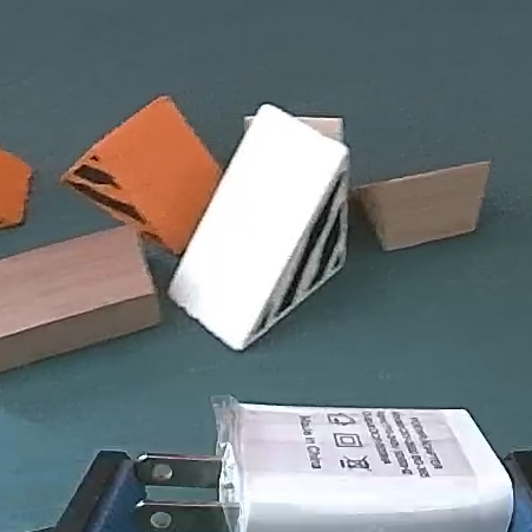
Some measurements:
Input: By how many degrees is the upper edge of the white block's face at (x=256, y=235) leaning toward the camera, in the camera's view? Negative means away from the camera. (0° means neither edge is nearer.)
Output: -8
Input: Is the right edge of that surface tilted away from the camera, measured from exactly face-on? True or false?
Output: False.
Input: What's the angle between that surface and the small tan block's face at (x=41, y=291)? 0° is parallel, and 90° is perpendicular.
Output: 44°.
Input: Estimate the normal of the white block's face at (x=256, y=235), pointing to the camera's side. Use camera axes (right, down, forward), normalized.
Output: x=-0.52, y=-0.08, z=-0.85
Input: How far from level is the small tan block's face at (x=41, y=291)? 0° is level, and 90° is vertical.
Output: 2°.
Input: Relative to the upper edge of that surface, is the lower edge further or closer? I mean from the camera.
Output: Closer.
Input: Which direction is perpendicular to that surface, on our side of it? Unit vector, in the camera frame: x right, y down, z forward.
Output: x=-0.04, y=-0.64, z=-0.77
